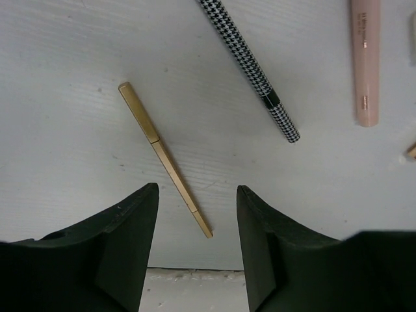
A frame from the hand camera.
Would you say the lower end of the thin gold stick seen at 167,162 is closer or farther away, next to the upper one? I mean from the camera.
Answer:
farther away
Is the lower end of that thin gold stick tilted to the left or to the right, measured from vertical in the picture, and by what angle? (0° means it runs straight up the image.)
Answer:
to the right by 30 degrees
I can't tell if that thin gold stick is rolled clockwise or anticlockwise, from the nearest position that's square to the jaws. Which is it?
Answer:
anticlockwise
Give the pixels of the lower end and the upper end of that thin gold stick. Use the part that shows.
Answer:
211,237 and 122,83
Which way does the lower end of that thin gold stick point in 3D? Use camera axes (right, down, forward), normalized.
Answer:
(0.32, 0.73, 0.60)
